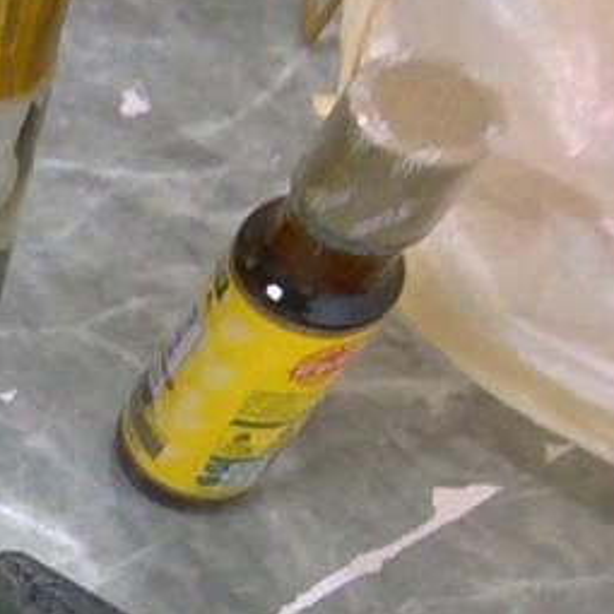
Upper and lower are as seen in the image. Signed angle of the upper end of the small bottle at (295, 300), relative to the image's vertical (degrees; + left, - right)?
-35
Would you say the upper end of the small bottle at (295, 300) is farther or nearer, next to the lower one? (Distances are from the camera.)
nearer
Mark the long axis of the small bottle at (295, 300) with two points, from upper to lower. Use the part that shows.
(457, 67) and (157, 499)
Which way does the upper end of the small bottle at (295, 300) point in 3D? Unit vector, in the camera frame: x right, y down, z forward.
x=0.37, y=-0.60, z=-0.71
